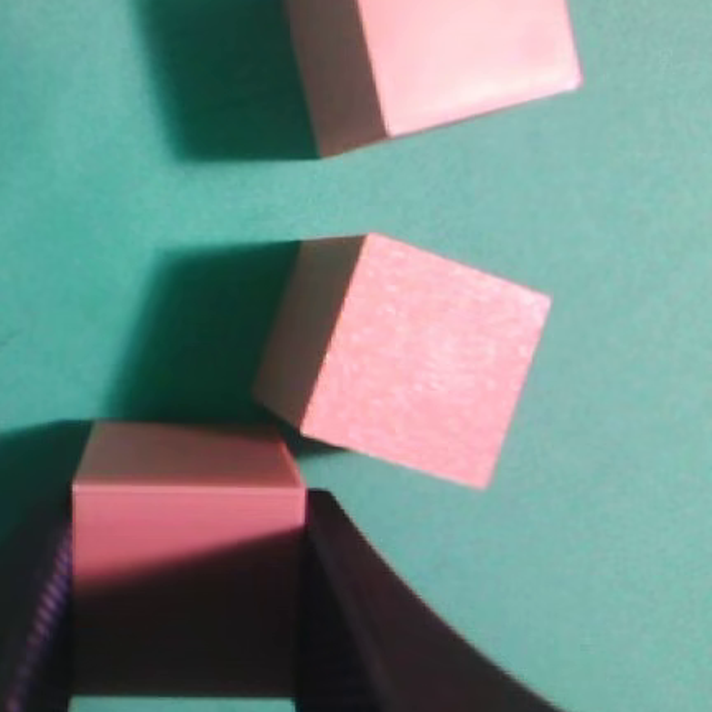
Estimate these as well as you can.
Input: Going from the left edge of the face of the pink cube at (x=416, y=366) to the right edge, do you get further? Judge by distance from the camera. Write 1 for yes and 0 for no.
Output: 1
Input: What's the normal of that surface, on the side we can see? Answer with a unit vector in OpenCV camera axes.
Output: x=0.34, y=0.11, z=-0.93
